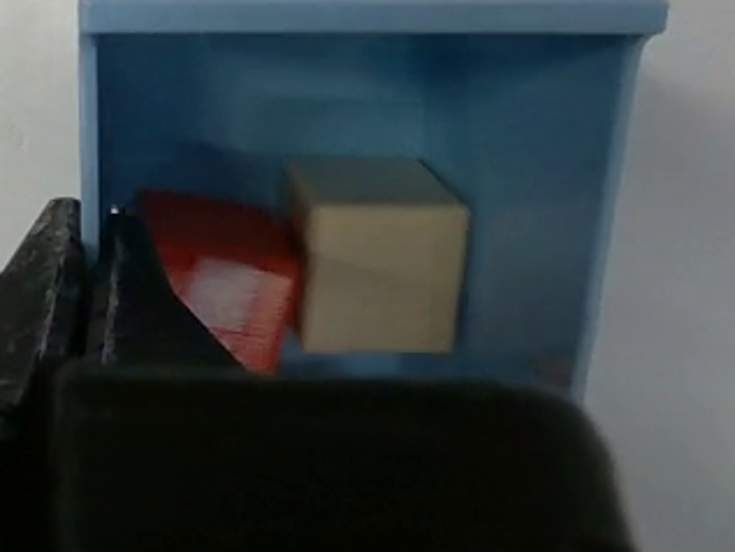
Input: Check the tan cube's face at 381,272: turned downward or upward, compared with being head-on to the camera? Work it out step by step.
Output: Normal (right, down, forward): (0.23, 0.29, -0.93)
Result: Down
